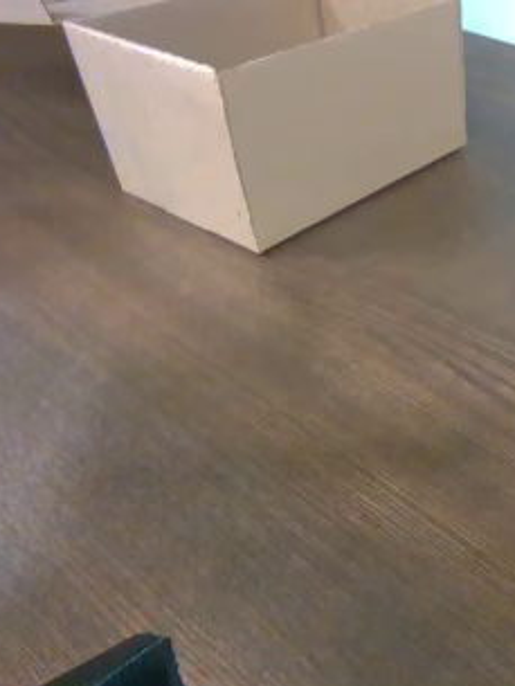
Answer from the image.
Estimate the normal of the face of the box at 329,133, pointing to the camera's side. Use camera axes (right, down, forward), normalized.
(0.64, 0.37, -0.68)
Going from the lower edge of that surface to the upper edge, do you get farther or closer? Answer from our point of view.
closer
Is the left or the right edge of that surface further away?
the right edge
